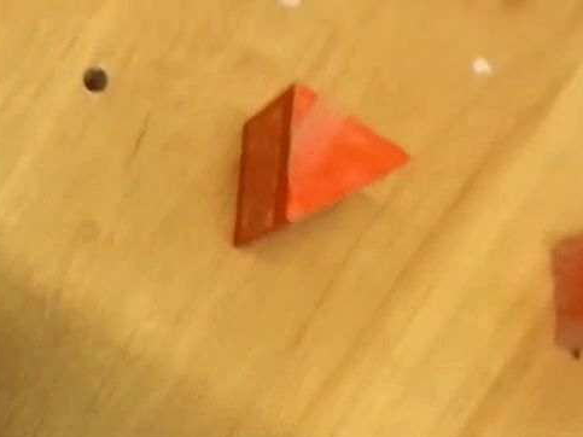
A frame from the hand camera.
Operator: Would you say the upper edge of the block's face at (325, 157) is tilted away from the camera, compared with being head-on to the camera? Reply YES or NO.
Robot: YES
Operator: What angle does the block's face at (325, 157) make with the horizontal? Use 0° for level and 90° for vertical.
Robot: 2°
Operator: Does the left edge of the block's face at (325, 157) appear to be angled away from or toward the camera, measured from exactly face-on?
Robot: toward the camera
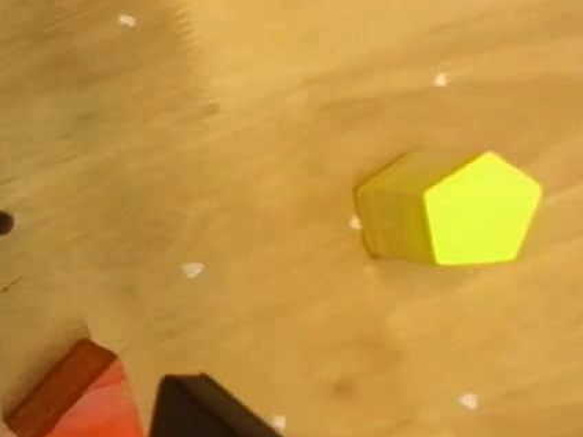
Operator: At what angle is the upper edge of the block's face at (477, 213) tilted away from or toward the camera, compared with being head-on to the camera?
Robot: toward the camera by 6°
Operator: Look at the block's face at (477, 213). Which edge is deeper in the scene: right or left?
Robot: the right edge
